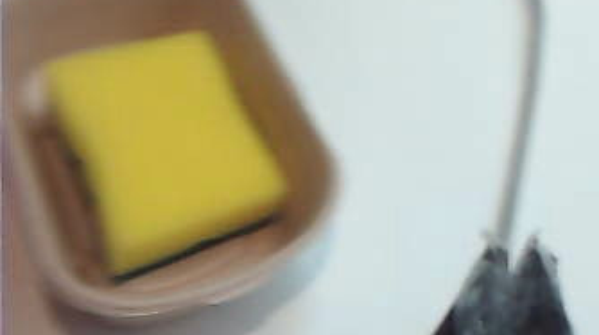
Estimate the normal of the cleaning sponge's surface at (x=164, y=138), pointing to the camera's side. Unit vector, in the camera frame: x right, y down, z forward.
(0.13, -0.57, -0.81)
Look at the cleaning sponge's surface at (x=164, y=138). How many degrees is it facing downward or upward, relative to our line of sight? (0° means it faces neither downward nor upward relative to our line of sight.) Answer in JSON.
{"direction": "up", "degrees": 37}
